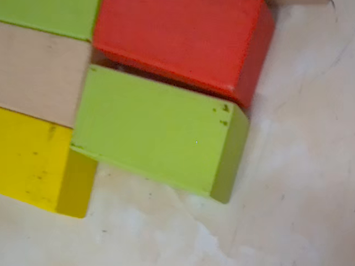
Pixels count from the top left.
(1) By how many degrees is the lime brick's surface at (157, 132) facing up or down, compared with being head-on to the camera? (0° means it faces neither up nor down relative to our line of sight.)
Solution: 22° up
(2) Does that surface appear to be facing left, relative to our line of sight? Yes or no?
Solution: yes
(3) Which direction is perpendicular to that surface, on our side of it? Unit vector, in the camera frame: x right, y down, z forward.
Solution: (-0.50, -0.32, -0.80)
